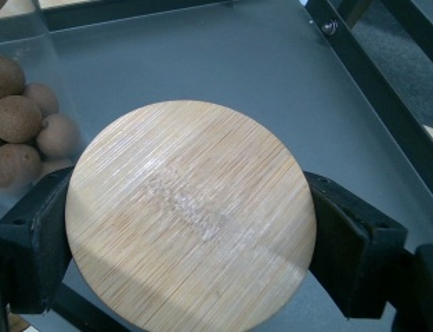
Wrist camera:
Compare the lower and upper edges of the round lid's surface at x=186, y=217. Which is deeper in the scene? upper
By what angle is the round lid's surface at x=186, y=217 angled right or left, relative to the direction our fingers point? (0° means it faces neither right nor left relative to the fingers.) 0°
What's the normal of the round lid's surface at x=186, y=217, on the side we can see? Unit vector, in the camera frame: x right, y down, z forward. (0.19, -0.44, -0.88)
